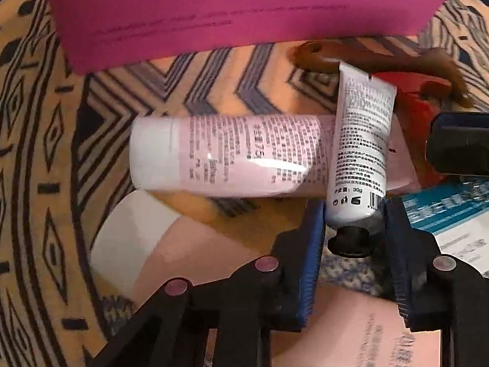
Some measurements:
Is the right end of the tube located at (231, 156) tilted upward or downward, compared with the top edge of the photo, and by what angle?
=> downward by 1°
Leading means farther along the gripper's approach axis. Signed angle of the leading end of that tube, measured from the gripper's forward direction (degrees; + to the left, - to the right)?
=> -62
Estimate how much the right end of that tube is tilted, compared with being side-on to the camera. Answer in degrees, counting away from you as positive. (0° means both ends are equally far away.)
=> 8
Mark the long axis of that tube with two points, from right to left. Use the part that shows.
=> (335, 157) and (129, 154)
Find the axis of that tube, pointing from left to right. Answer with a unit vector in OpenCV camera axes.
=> (0.99, -0.02, 0.16)
